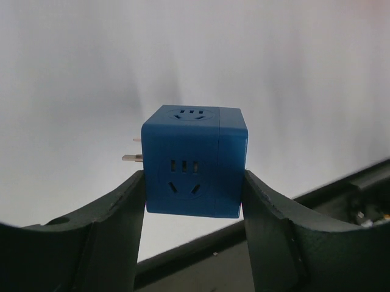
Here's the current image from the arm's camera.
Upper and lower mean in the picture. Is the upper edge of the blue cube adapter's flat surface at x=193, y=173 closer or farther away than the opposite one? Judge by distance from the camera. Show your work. Normal (right, down, forward): (-0.03, 0.34, -0.94)
Result: Closer.
